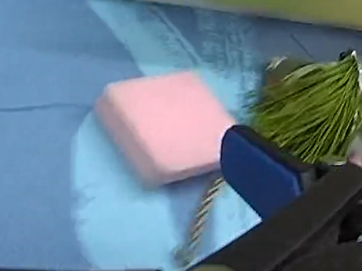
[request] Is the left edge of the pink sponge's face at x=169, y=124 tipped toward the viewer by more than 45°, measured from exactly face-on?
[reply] No.
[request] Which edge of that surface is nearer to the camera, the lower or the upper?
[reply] The lower edge.
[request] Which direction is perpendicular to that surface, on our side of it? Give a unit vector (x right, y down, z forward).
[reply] (0.38, -0.36, -0.85)
